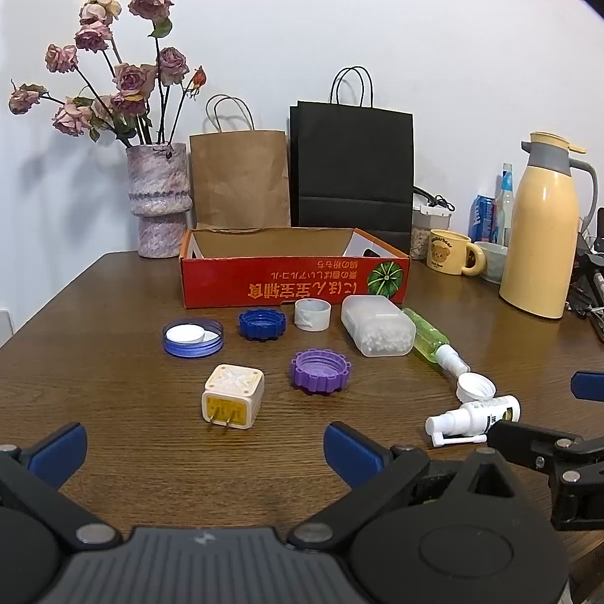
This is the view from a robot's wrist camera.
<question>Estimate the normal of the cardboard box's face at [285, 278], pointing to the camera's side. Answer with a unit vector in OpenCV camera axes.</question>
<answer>x=0.23, y=0.41, z=-0.88</answer>
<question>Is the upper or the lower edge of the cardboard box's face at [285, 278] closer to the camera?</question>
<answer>upper</answer>
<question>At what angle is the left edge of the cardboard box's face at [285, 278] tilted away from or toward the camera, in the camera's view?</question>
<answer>12° toward</answer>
